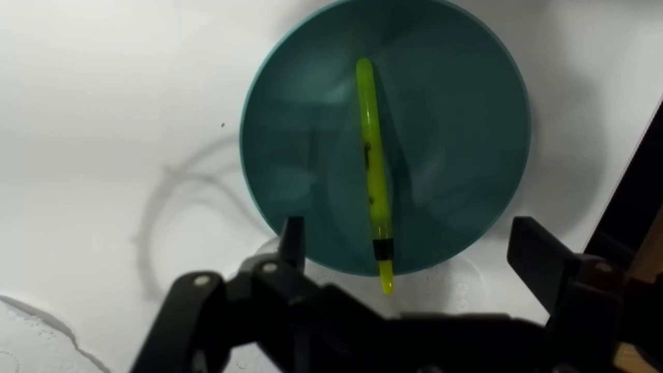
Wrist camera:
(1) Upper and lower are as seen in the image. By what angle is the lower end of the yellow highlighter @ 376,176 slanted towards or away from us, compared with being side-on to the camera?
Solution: 5° away
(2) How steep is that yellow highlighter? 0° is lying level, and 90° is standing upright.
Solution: 15°
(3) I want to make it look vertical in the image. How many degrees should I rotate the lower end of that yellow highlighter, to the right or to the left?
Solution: turn it 6° left
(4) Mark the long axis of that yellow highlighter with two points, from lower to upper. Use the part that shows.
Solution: 388,294 and 363,58
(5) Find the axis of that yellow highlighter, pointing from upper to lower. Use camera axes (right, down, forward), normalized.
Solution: x=0.12, y=0.99, z=0.09
